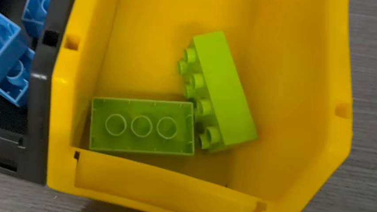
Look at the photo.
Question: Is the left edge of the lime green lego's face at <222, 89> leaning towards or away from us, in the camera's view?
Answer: Towards us

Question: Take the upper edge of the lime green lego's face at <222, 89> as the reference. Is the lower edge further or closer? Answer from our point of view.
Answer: Closer

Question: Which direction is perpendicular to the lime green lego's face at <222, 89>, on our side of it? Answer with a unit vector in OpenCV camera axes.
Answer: [0.27, -0.32, -0.91]

